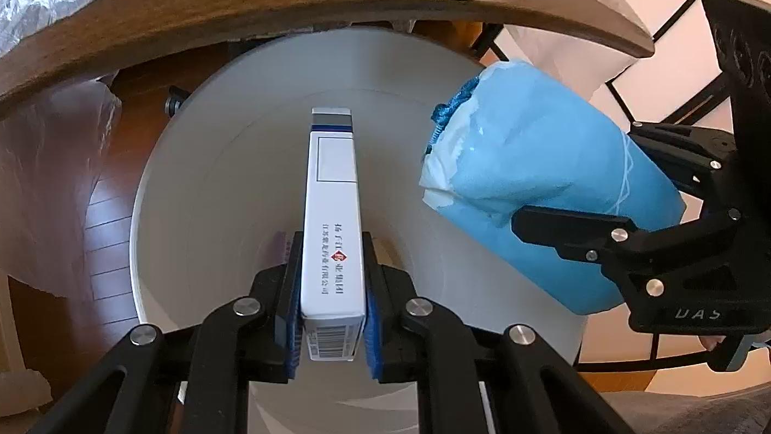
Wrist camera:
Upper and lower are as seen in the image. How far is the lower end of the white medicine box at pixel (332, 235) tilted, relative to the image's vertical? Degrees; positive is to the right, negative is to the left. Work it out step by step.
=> Ends: lower (332, 361); upper (332, 108)
Result: 0
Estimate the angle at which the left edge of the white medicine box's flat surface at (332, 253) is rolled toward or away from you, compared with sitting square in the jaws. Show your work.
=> Normal (right, down, forward): x=0.16, y=-0.56, z=-0.81
Line between the fingertips: x=0.98, y=-0.01, z=0.18
Result: toward by 1 degree
